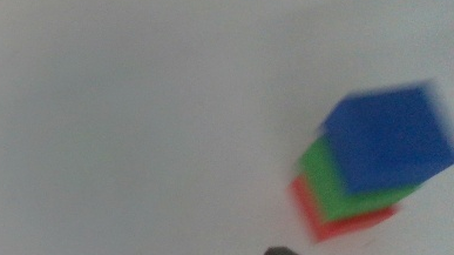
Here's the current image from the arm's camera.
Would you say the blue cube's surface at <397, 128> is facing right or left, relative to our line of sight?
right
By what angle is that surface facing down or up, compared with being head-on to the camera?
23° up
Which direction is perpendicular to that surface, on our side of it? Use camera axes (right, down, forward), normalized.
(0.13, -0.37, -0.92)
